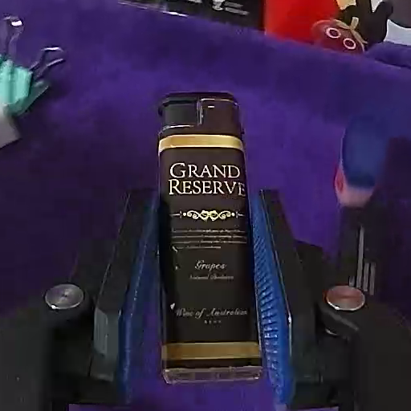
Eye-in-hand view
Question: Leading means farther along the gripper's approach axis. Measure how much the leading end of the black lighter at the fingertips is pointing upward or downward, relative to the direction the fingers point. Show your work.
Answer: Ends: upper x=199, y=92; lower x=214, y=381
Axis, lower to upper (right, down, forward): [-0.05, -0.95, 0.31]
Fingers: [0.00, -0.50, 0.87]
Result: 42 degrees up

